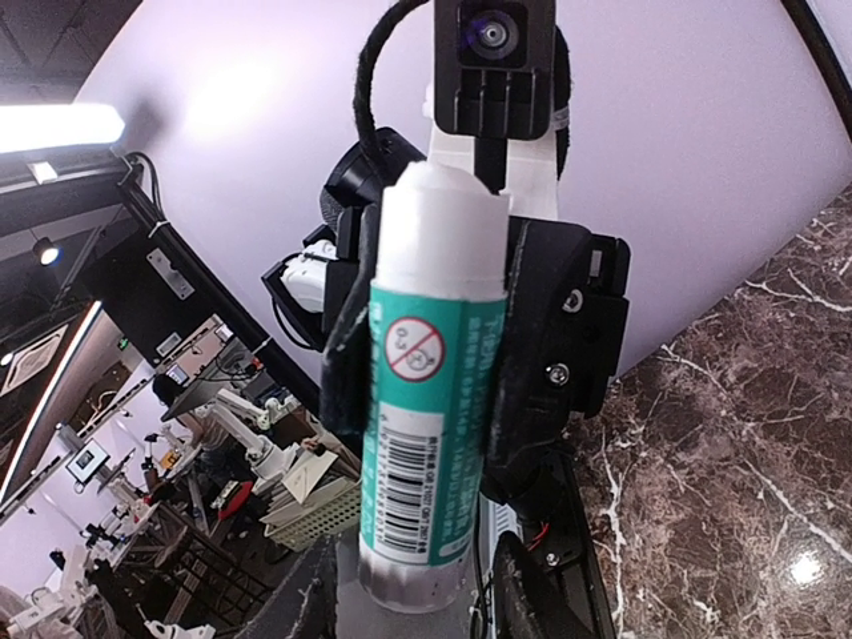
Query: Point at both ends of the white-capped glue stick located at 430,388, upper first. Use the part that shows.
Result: 448,164 and 409,612
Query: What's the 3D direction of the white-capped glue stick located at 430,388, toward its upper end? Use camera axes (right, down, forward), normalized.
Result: (0.07, -0.97, -0.22)
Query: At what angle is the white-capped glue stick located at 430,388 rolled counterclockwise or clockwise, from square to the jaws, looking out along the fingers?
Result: 4° CW
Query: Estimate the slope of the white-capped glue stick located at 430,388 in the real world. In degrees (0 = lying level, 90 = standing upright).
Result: 46°
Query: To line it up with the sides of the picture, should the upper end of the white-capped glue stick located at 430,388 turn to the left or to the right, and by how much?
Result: turn it 5° left
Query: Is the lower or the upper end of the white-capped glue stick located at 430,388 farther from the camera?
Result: lower
